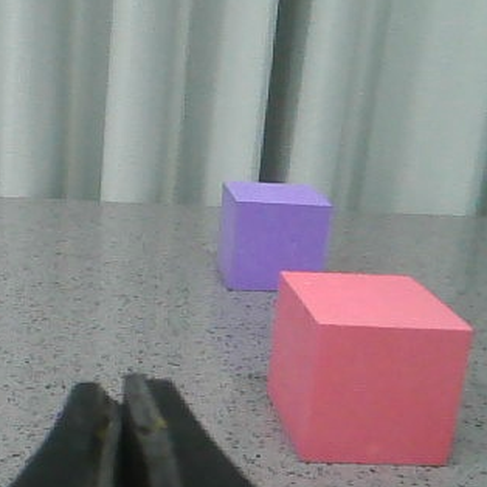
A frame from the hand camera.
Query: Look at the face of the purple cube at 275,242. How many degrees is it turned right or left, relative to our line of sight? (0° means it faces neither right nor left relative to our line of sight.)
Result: 13 degrees right.
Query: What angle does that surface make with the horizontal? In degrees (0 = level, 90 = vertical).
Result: 88 degrees.
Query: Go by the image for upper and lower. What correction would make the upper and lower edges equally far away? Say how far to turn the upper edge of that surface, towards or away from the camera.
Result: Turn it 20 degrees away from the camera.
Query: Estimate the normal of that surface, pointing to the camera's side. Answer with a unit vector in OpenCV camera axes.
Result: x=0.18, y=0.34, z=-0.92
